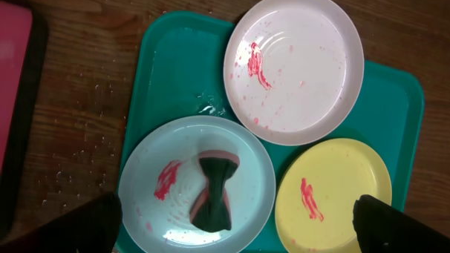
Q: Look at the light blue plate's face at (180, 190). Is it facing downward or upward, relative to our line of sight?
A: downward
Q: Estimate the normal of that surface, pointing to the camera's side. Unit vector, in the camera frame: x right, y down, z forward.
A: x=0.17, y=0.12, z=-0.98
